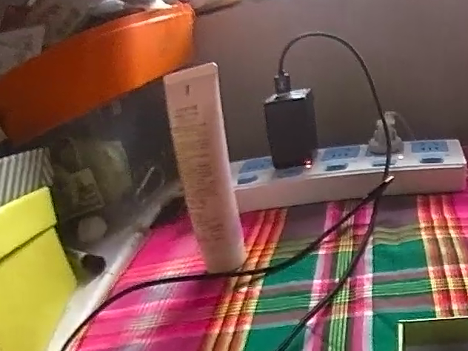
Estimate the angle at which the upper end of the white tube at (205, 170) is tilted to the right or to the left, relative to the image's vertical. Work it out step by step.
Ends: upper (194, 66); lower (226, 273)
Result: 9 deg left
